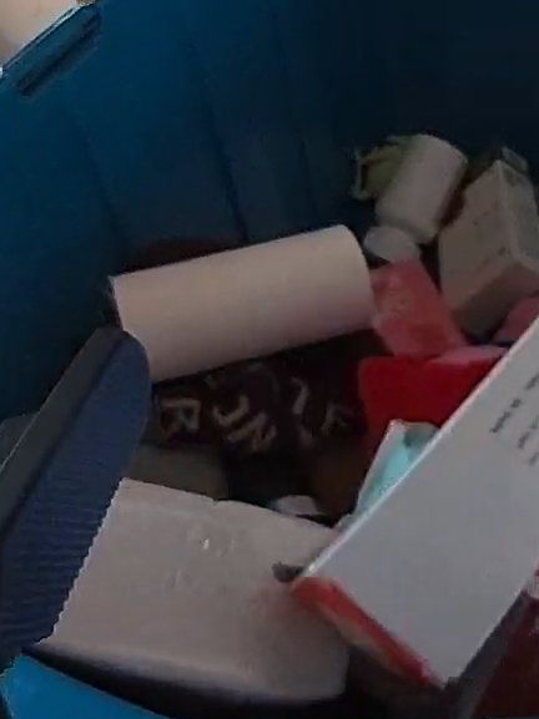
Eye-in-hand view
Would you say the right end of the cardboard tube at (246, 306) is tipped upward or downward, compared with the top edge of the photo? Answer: Up
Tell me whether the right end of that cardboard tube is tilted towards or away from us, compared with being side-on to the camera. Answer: Away
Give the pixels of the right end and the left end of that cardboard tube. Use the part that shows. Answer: (369, 270) and (123, 339)
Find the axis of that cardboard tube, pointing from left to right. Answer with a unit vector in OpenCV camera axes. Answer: x=0.94, y=-0.29, z=0.15
